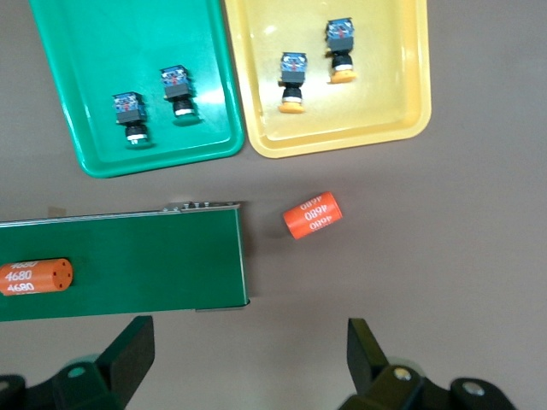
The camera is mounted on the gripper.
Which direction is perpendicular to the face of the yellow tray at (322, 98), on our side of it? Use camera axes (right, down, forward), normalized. (-0.01, 0.23, -0.97)
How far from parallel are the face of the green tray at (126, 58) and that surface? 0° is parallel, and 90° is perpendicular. 1 degree
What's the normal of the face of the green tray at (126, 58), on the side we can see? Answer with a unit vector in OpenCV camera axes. (-0.01, 0.22, -0.98)
